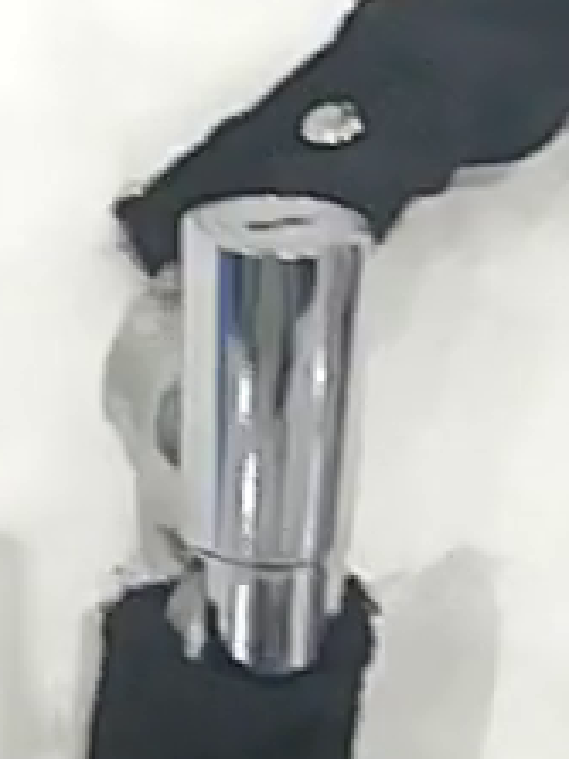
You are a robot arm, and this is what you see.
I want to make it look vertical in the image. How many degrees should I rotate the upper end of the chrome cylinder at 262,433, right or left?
0°
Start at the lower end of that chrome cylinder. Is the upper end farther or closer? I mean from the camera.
closer
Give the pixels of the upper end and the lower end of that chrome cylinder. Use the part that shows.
261,195 and 263,672
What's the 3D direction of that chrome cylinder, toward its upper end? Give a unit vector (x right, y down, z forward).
(0.00, -0.97, -0.22)
